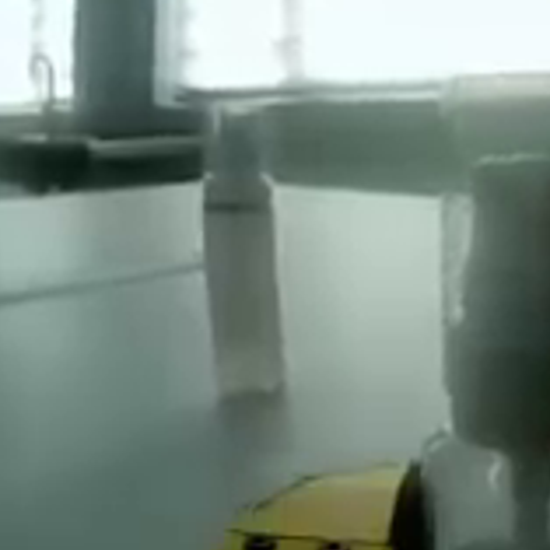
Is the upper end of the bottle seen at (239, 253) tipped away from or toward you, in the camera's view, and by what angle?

13 degrees toward

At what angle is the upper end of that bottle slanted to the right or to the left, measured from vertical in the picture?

3 degrees left

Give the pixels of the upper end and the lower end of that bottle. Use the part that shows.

(233, 110) and (251, 396)

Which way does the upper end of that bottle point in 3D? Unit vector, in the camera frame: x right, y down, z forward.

(-0.05, -0.97, -0.25)

